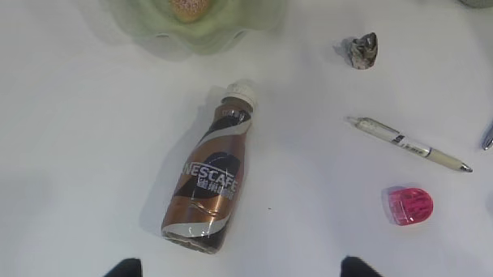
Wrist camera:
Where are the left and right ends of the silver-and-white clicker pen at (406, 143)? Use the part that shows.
(348, 116) and (471, 172)
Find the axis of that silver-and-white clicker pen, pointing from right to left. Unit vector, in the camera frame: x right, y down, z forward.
[-0.91, -0.41, -0.02]
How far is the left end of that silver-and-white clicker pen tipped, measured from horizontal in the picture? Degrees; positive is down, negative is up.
-24
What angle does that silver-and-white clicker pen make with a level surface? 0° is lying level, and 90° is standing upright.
1 deg
